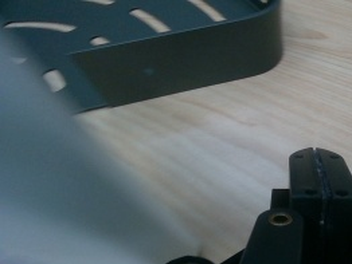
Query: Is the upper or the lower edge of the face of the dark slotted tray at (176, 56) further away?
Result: The lower edge
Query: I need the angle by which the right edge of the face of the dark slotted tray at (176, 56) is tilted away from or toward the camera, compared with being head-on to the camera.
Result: Away from the camera by 4 deg
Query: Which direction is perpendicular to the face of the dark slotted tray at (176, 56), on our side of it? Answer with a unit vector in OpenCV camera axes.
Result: x=0.08, y=0.76, z=-0.65
